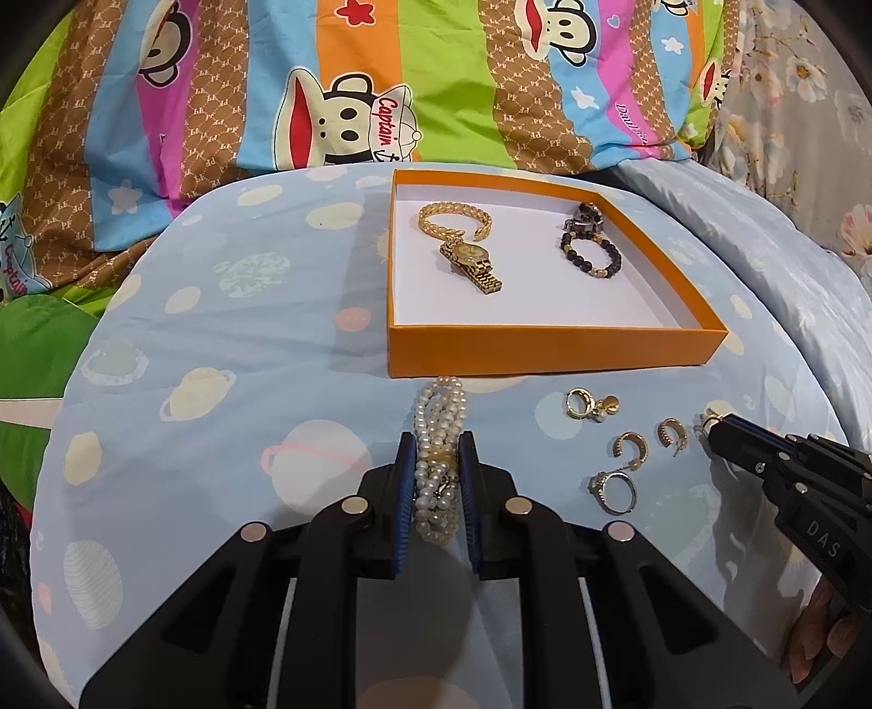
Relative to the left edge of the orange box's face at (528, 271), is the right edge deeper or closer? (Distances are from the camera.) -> Deeper
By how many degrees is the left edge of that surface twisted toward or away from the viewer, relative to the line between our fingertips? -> 4° toward
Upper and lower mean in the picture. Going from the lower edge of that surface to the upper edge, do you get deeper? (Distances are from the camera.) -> Yes
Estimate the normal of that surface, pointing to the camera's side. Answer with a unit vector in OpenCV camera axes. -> [0.08, -0.64, -0.76]
